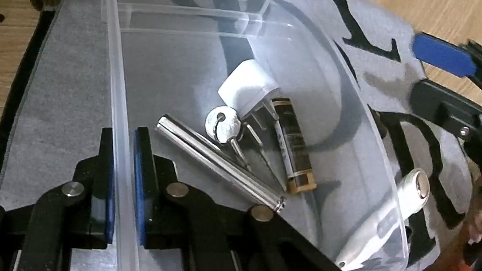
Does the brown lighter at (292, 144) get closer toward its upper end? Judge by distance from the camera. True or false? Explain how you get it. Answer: Ends: upper (278, 96); lower (304, 193)
Axis, lower to upper (right, down, forward): [-0.23, -0.92, 0.32]
Result: False
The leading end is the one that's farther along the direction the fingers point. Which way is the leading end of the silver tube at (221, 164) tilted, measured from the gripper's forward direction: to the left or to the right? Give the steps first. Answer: Ends: left (160, 117); right (282, 209)
Axis, right to left (right, down, forward): [-0.79, -0.59, -0.13]
Fingers: [-0.38, -0.48, 0.79]
Result: Left
